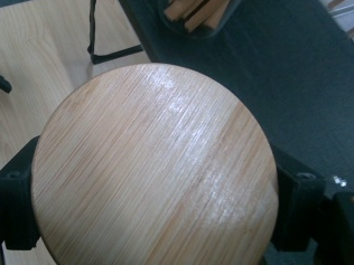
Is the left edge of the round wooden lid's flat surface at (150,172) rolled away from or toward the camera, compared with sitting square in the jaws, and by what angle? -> 3° toward
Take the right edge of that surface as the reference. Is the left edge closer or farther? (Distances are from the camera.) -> closer
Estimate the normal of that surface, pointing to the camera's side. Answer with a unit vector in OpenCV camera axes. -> (0.26, -0.26, -0.93)
